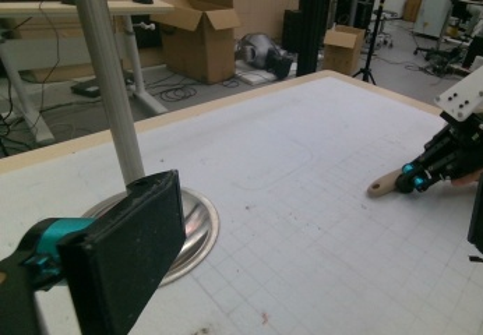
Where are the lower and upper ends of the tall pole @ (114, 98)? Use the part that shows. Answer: (134, 183) and (91, 0)
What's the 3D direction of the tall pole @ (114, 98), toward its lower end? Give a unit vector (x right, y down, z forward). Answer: [-0.01, 0.83, 0.56]
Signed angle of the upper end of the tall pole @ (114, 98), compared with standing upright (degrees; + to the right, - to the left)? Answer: 1
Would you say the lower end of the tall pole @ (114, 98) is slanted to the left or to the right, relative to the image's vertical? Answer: to the right
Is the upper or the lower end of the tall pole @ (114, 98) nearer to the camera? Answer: the upper end
